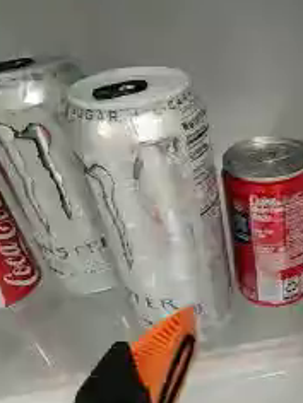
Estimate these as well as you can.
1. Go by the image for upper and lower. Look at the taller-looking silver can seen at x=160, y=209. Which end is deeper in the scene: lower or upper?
The lower end
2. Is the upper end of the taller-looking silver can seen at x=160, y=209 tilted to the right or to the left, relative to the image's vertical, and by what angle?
To the left by 15°
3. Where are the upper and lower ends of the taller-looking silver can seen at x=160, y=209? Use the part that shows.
x=122, y=69 and x=194, y=336
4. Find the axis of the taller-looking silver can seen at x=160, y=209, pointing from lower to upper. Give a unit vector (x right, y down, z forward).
(-0.22, -0.85, -0.47)
